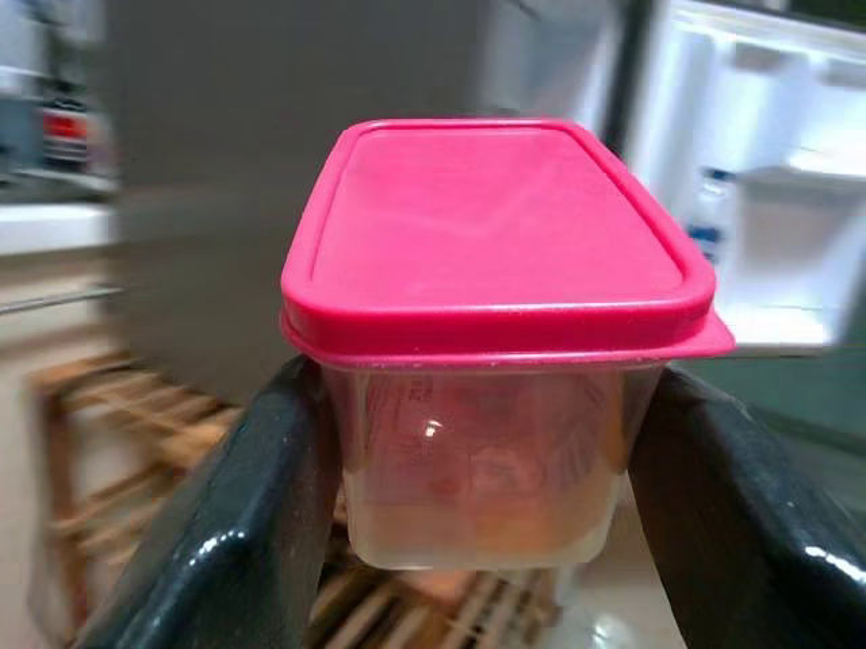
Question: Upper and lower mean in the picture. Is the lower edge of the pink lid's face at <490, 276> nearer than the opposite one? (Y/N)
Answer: Y

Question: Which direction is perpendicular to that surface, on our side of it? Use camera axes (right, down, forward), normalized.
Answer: x=-0.05, y=-0.83, z=-0.56

